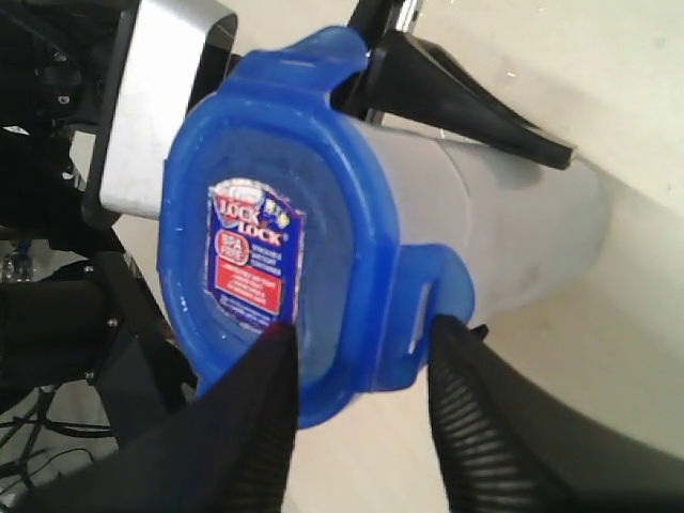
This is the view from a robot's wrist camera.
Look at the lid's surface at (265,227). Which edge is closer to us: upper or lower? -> The upper edge.
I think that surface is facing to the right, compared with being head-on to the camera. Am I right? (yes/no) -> No.
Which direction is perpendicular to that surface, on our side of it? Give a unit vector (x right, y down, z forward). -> (-0.69, 0.13, -0.71)
